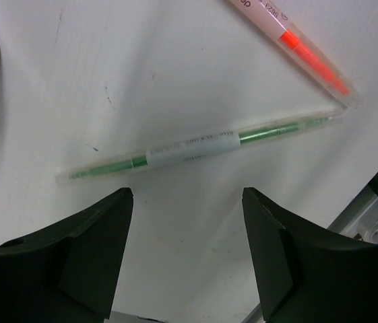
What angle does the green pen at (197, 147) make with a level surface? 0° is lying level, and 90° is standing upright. 0 degrees
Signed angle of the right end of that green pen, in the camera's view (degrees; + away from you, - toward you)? -4
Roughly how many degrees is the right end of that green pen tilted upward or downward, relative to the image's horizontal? up by 13 degrees
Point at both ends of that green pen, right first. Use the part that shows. (341, 114) and (56, 180)
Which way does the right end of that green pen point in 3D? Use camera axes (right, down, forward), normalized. [0.97, -0.22, -0.10]
